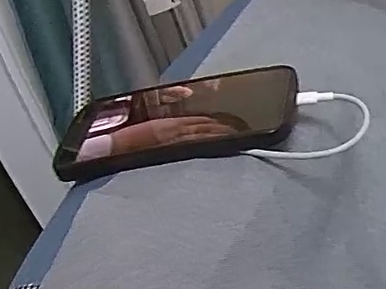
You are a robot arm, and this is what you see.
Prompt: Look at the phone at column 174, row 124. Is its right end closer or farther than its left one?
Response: Closer.

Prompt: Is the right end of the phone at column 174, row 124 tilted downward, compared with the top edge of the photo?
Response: No.

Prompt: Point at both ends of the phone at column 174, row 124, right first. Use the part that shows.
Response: column 300, row 100 and column 51, row 154

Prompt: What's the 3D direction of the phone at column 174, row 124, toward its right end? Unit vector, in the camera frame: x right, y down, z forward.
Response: (0.96, -0.17, -0.23)

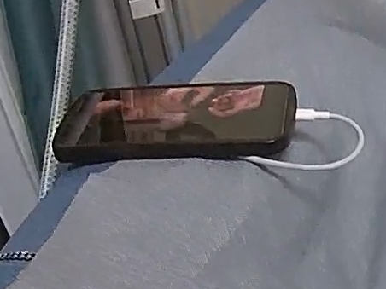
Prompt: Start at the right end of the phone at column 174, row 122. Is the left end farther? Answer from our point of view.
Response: Yes.

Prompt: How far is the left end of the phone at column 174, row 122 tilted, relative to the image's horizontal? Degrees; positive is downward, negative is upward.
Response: 4

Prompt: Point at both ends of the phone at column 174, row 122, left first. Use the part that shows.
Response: column 52, row 133 and column 297, row 116

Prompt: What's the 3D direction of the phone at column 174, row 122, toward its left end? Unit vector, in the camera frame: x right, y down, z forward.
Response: (-0.99, 0.05, 0.16)

